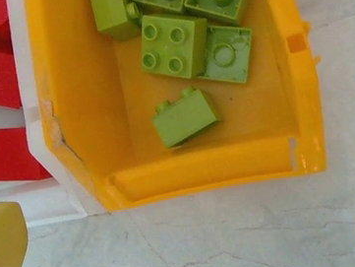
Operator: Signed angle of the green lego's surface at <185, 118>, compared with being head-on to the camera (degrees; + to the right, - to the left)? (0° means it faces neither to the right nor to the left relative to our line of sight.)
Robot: -13
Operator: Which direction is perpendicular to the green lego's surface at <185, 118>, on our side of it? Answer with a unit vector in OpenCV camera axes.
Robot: x=-0.24, y=0.03, z=-0.97
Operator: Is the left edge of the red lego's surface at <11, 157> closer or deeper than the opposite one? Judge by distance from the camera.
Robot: deeper
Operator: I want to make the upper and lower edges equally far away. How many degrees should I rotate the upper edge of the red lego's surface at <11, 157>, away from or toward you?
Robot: turn it away from me by 6 degrees
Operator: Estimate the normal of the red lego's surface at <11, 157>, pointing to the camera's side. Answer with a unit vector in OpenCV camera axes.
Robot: x=-0.27, y=0.06, z=-0.96
